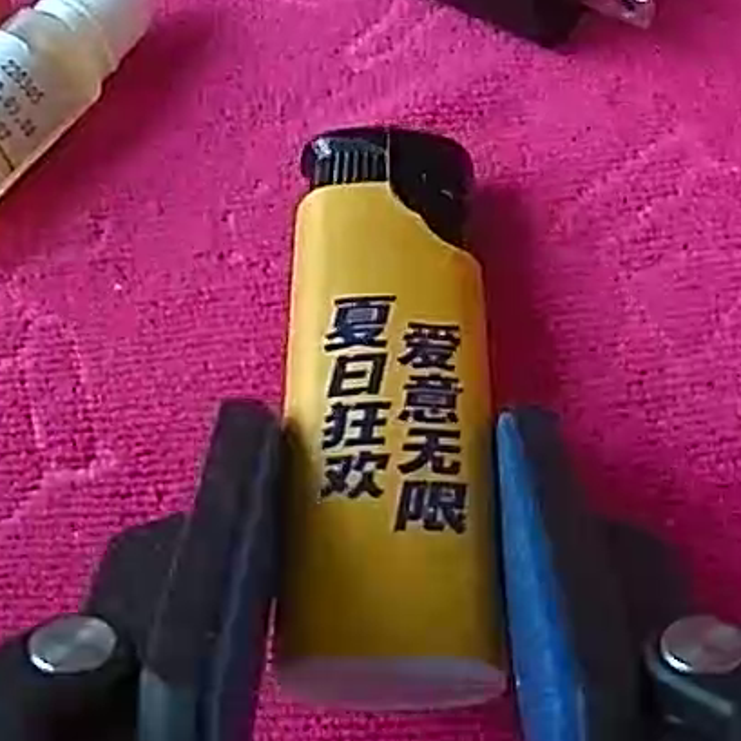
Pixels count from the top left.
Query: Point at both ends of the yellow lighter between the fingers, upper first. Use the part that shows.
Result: (377, 127) and (399, 710)
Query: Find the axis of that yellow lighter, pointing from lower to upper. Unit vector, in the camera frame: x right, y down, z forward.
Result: [-0.02, -0.81, 0.59]
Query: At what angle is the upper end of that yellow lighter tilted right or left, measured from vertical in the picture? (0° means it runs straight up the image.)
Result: 2° left
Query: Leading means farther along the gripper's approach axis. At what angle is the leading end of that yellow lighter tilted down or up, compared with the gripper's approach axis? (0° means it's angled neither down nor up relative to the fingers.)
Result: 27° up
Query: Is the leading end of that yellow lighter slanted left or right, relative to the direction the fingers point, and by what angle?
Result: 2° left
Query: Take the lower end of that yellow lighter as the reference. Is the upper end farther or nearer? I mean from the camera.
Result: Farther
